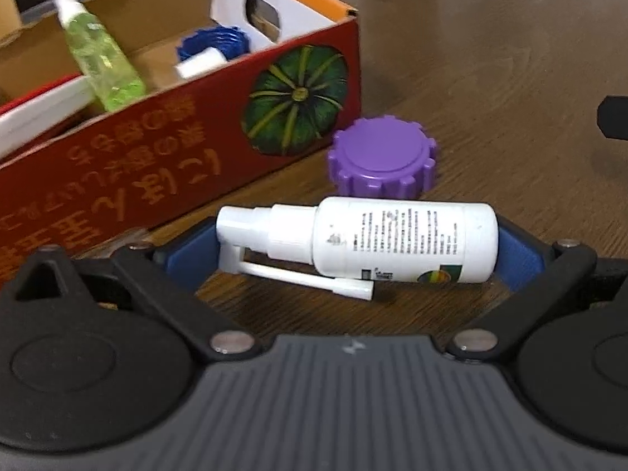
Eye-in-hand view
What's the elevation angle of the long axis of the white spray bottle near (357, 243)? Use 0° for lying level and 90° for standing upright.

3°.

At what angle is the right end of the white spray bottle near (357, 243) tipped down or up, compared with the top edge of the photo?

Down by 2°.

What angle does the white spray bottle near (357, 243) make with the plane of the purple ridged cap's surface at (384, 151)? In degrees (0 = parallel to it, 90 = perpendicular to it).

4°.

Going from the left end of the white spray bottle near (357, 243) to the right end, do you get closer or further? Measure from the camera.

Closer.

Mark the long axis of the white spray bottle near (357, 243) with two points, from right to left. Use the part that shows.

(499, 244) and (215, 232)

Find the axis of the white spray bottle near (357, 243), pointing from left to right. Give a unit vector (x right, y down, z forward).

x=0.96, y=0.05, z=-0.26

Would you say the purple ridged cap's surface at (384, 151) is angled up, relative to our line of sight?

Yes.

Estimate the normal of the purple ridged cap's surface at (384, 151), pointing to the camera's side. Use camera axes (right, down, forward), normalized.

x=-0.11, y=-0.58, z=-0.81

